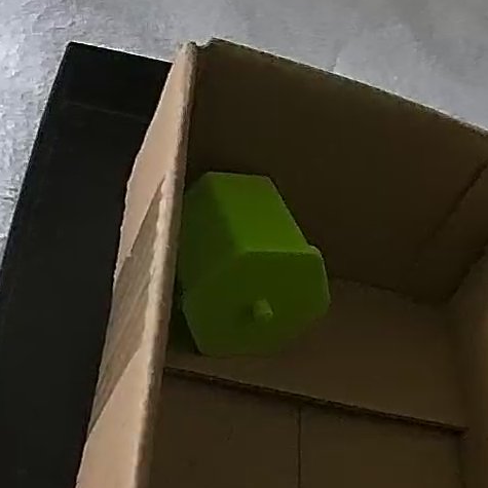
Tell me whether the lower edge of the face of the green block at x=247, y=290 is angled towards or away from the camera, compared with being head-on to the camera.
Away

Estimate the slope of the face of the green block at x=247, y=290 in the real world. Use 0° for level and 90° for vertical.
76 deg

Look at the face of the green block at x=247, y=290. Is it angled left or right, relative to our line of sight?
Right

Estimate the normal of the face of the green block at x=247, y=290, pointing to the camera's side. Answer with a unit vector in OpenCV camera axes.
x=0.18, y=0.58, z=-0.80

